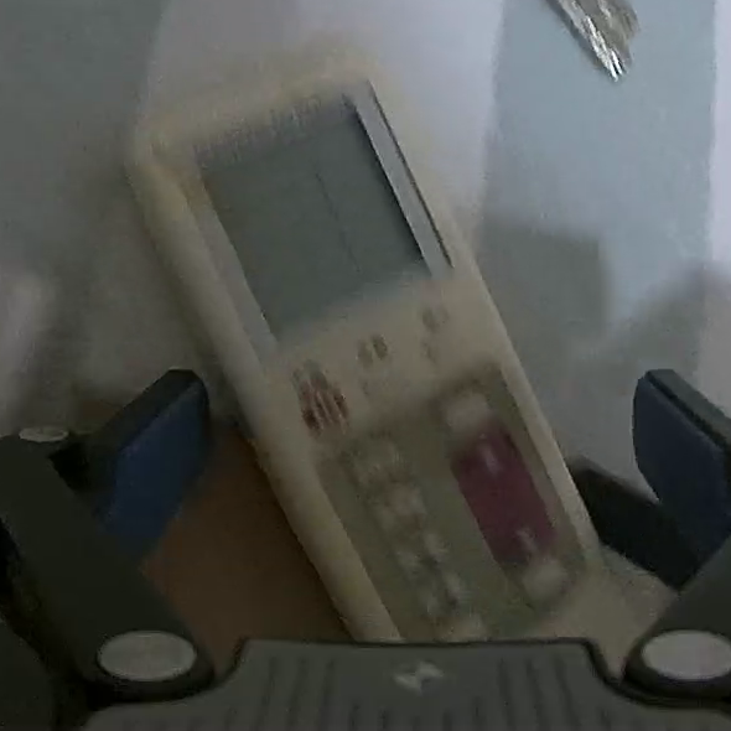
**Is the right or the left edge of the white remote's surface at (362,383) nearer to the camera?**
left

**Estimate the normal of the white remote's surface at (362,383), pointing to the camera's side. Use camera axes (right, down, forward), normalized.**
[0.24, 0.11, -0.96]

